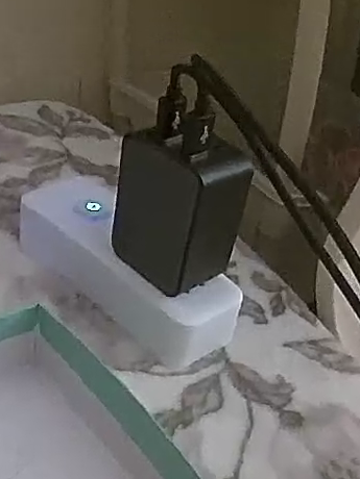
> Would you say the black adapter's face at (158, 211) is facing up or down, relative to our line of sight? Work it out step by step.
Normal (right, down, forward): [-0.63, 0.32, -0.71]
Result: down
